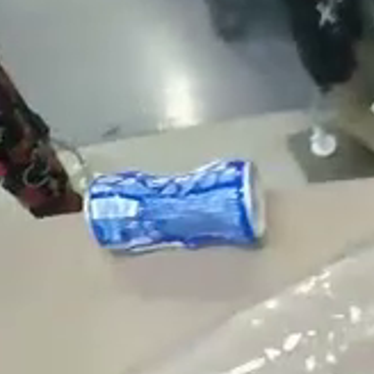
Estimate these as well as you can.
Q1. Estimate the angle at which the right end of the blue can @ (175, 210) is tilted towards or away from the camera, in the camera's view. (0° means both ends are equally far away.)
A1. towards by 21 degrees

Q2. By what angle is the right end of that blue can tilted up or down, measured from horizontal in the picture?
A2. up by 5 degrees

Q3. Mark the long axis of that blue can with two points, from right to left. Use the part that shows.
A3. (264, 204) and (86, 218)

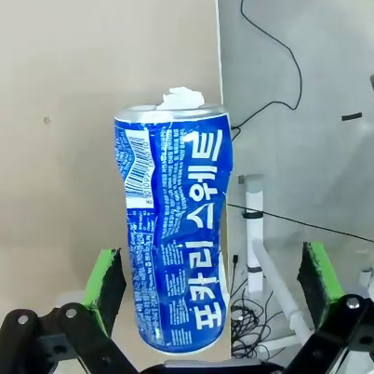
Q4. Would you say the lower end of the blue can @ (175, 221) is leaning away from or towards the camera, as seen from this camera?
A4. away

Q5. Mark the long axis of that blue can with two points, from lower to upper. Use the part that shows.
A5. (183, 354) and (170, 88)

